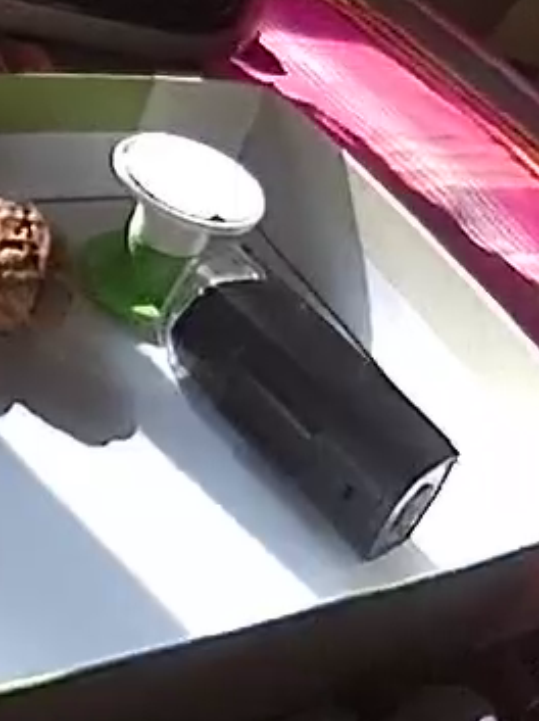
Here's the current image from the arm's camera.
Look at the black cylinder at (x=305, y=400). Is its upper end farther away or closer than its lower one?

Farther away.

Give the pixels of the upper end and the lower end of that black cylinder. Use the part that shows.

(x=186, y=278) and (x=420, y=525)

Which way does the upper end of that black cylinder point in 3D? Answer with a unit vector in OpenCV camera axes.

(-0.65, -0.66, 0.38)

